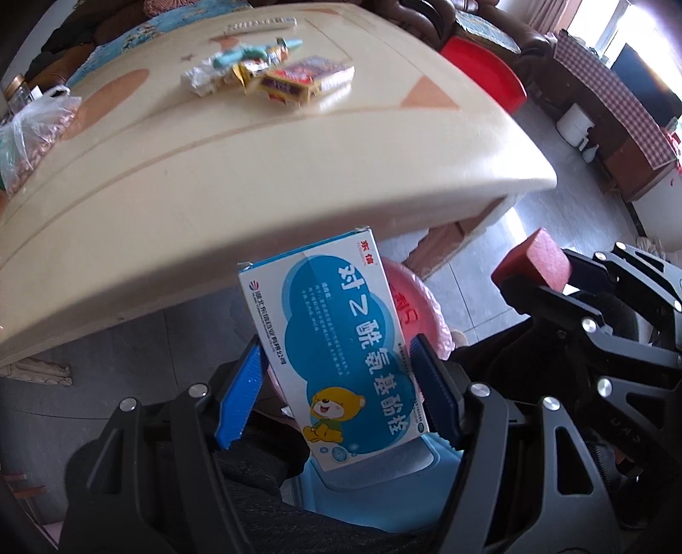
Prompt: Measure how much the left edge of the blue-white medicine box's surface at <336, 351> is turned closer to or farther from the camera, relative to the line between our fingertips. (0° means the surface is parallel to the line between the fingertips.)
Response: Closer by 6°

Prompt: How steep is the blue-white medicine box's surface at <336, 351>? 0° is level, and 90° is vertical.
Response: 19°

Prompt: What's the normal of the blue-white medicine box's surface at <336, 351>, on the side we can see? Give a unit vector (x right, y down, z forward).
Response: [0.12, -0.01, -0.99]

